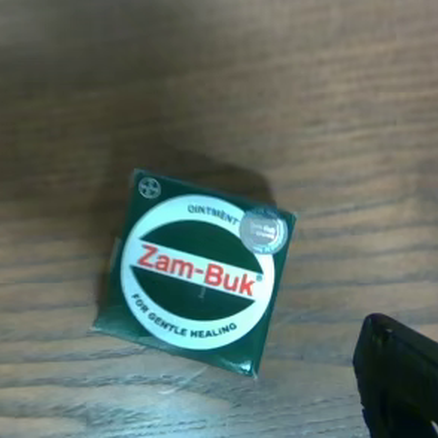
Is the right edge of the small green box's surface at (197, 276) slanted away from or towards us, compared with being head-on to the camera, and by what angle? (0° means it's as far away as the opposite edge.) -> 6° away from us
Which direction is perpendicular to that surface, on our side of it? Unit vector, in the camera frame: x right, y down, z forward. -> [0.15, -0.05, -0.99]
